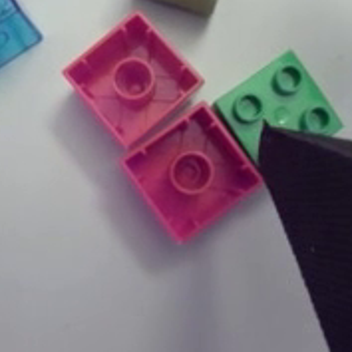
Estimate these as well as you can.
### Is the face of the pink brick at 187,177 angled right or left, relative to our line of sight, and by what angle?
5 deg right.

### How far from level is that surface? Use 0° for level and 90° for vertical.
2 deg.

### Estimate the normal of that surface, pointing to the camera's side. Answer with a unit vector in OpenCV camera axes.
(0.06, -0.02, -1.00)

